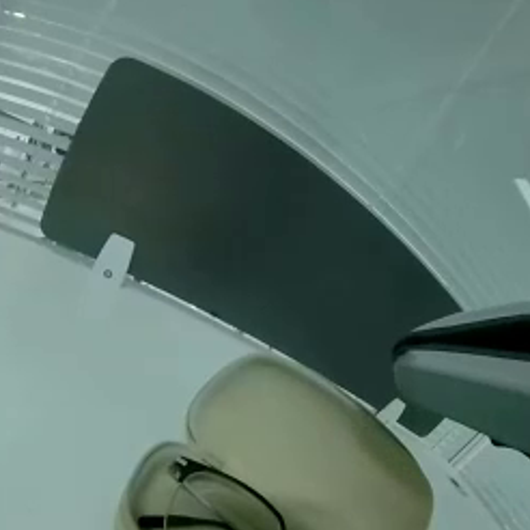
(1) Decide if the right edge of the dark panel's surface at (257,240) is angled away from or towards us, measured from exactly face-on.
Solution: away
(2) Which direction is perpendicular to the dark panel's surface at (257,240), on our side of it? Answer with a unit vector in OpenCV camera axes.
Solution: (0.25, 0.16, -0.95)
